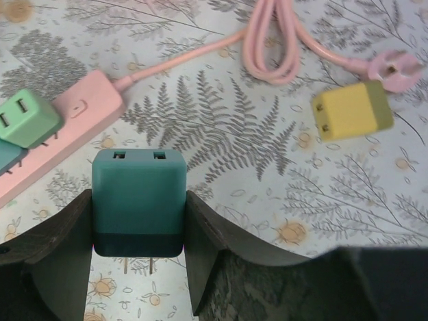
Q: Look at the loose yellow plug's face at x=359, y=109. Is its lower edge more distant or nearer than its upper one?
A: nearer
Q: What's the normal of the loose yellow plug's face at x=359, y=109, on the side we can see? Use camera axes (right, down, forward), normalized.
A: [0.04, -0.10, -0.99]
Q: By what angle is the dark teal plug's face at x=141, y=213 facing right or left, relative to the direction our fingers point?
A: 3 degrees left
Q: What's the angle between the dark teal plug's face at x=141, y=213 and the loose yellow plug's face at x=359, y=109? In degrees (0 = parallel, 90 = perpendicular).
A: 21 degrees
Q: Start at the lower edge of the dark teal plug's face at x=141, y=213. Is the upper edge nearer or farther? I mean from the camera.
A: nearer
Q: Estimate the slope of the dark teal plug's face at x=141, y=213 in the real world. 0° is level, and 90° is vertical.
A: 21 degrees
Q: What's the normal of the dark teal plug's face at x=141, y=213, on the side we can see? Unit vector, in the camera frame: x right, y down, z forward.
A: [0.19, 0.24, -0.95]
